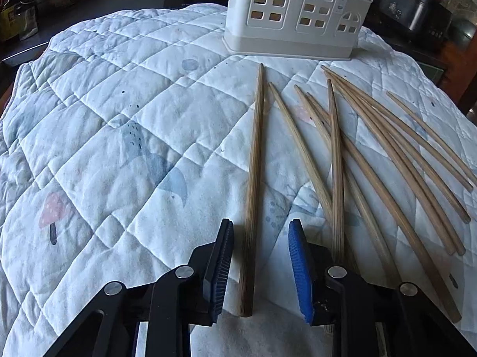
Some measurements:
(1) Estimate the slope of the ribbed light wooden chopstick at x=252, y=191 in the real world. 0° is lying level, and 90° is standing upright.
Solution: 1 deg
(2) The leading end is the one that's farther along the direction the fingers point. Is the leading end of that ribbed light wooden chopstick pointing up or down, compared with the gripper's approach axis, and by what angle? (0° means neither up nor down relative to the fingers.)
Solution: 36 deg up
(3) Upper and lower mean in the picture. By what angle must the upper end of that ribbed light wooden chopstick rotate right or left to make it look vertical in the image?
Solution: turn it 4 deg left
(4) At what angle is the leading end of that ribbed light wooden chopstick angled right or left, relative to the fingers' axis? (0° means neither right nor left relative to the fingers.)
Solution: 3 deg right
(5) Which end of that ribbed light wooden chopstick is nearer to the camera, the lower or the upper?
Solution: the lower end
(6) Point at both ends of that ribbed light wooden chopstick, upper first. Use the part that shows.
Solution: x=262, y=64 and x=244, y=317
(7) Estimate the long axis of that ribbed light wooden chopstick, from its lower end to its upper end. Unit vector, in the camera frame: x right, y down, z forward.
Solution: (0.10, -0.81, 0.58)
